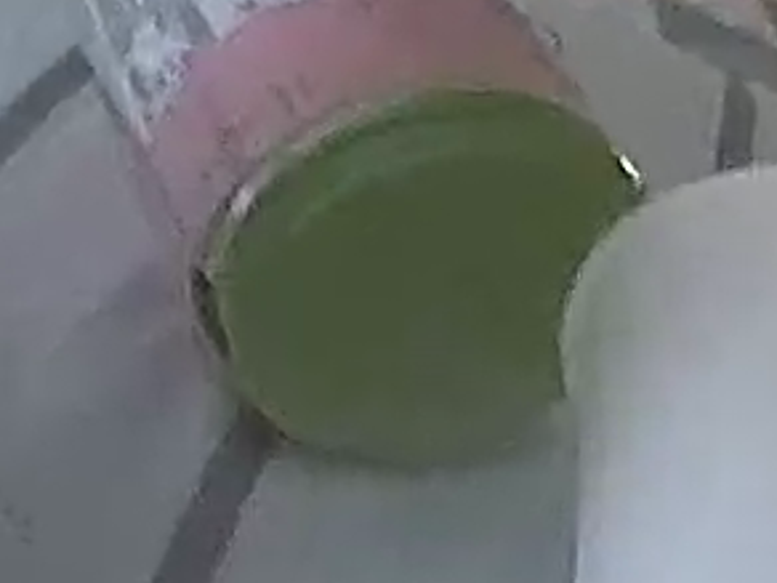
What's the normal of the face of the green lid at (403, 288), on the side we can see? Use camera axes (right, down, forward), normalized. (0.24, 0.51, -0.83)
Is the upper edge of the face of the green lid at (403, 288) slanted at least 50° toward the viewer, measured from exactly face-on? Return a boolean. false
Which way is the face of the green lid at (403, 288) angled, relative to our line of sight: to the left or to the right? right
